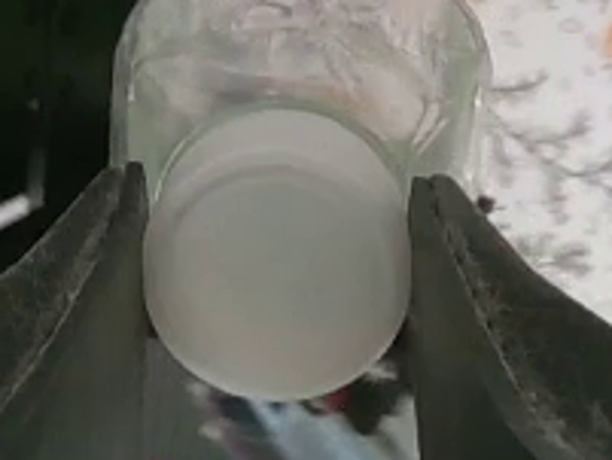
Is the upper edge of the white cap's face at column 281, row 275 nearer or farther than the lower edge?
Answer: Nearer
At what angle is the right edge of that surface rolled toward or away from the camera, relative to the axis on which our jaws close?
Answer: 5 degrees away
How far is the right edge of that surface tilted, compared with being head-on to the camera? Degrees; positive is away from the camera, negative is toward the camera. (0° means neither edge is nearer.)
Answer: 4
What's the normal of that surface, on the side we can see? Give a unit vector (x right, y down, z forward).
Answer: (0.09, 0.18, -0.98)
